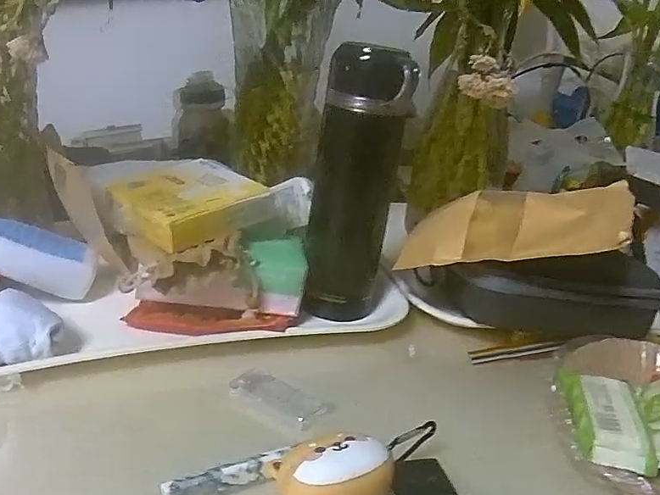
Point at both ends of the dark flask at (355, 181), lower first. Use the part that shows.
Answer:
(335, 320) and (376, 45)
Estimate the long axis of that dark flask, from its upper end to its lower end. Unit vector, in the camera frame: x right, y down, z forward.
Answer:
(-0.12, 0.90, 0.42)
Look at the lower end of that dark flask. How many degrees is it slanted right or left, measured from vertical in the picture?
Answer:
9° left
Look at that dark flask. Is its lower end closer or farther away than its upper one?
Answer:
farther away
